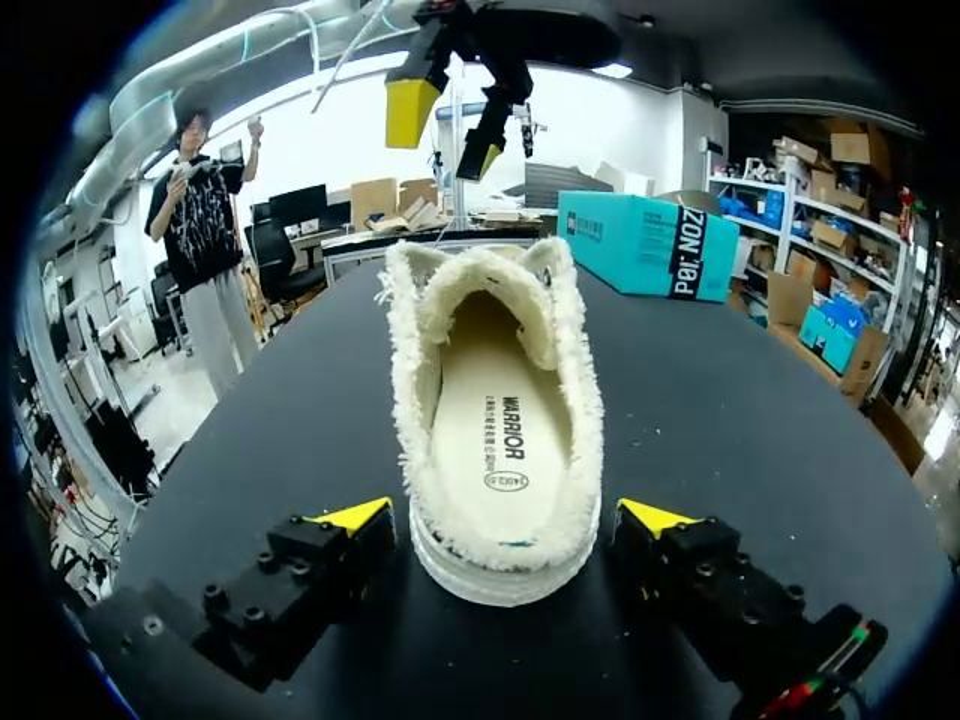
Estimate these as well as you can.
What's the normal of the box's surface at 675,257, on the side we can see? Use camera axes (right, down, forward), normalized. [0.06, 0.49, -0.87]
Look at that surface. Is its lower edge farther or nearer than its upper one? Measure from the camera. farther
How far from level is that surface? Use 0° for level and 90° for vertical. 90°
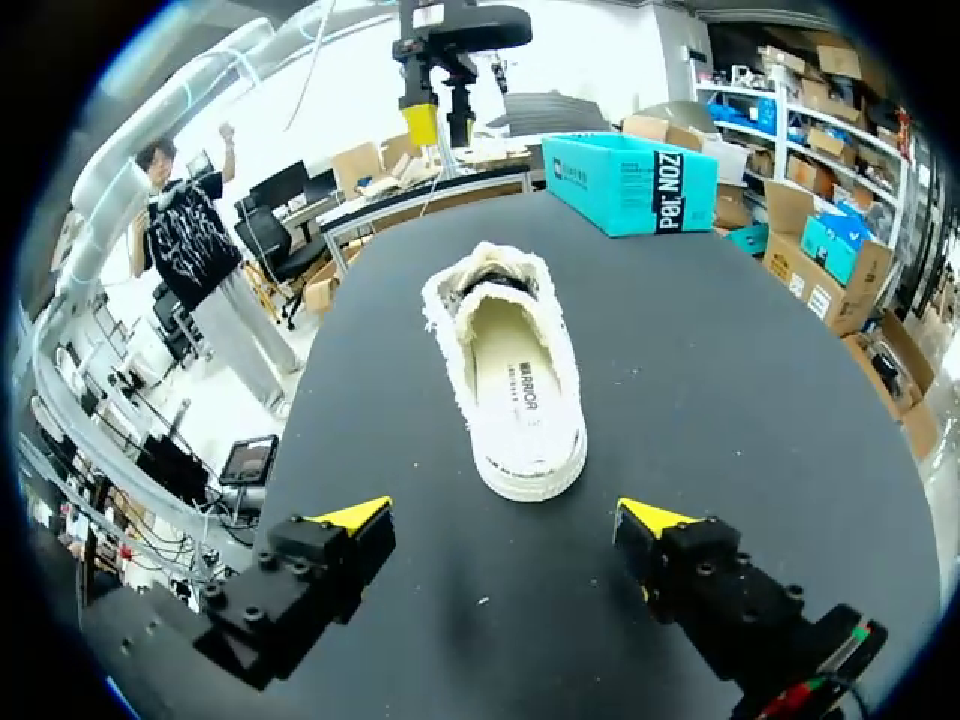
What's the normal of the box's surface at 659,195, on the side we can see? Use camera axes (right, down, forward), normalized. [0.12, 0.66, -0.74]
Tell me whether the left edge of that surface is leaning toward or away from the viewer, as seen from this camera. toward
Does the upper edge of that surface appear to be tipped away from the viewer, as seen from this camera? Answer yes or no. no
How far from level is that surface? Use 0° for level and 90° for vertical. 90°
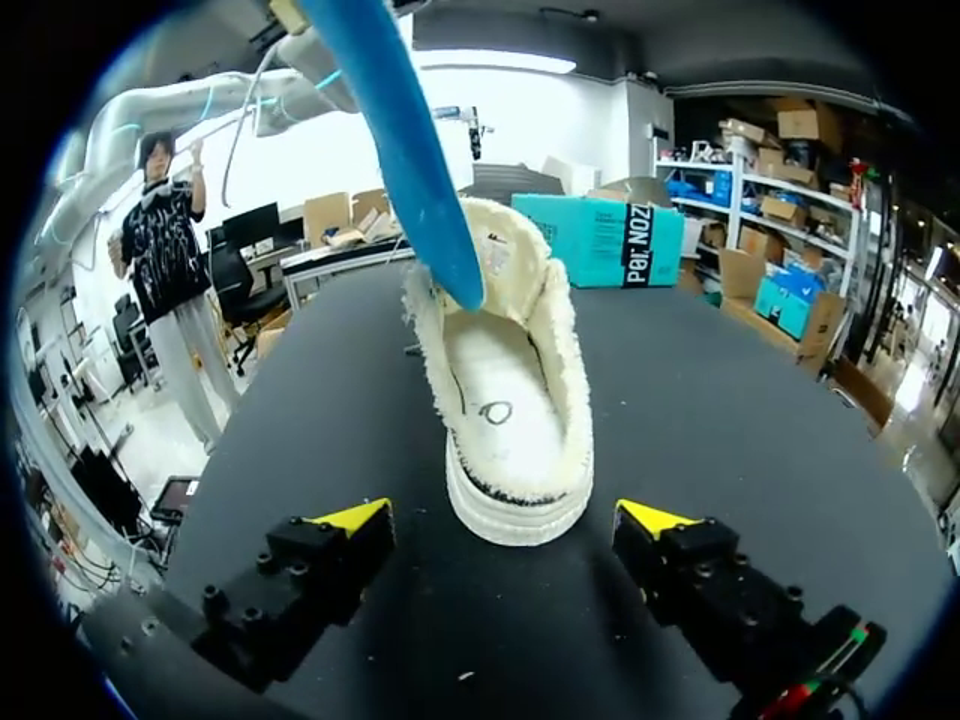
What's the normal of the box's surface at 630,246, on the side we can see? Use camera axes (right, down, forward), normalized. [0.22, 0.48, -0.85]
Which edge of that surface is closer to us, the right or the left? left
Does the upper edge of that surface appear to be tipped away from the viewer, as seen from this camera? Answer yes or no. no
